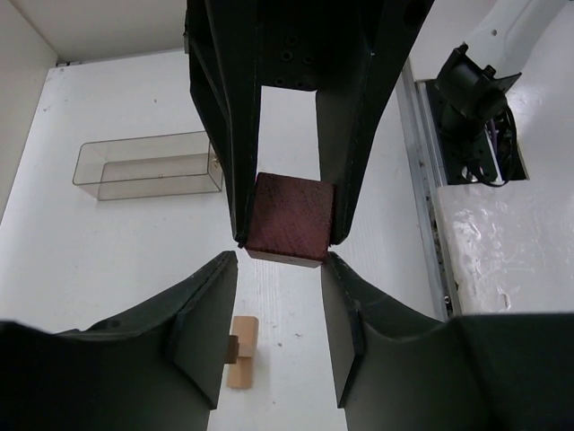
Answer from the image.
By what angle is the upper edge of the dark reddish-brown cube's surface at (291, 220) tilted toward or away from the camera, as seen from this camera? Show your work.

Normal (right, down, forward): x=0.04, y=-0.24, z=-0.97
Result: away from the camera by 13°

